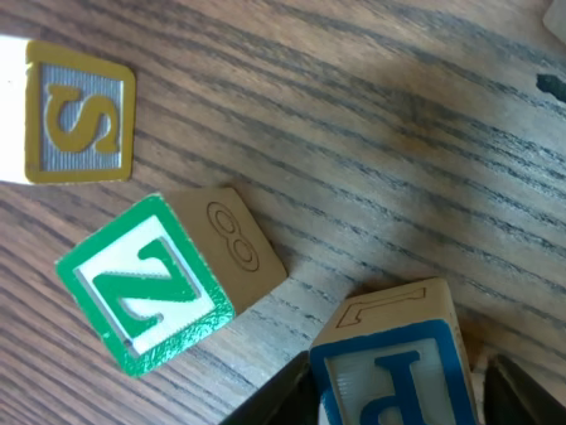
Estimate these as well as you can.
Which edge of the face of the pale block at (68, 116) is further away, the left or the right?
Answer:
right
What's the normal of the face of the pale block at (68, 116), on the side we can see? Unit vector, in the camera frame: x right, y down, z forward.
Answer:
x=0.92, y=0.15, z=-0.36
